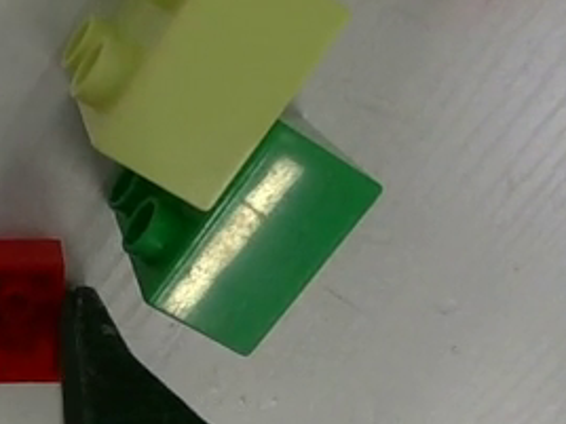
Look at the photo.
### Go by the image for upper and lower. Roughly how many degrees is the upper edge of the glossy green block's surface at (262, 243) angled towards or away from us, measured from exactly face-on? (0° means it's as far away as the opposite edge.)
26 deg towards

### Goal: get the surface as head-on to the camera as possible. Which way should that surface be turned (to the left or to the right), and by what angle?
turn it 17 deg left

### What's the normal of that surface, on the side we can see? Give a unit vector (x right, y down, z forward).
[0.29, 0.39, -0.87]

